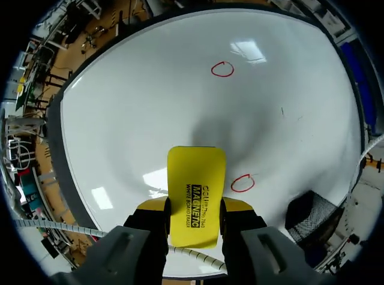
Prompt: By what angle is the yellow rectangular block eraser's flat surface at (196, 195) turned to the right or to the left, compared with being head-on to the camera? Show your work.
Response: Normal (right, down, forward): (-0.04, -0.10, -0.99)
Result: left by 1°

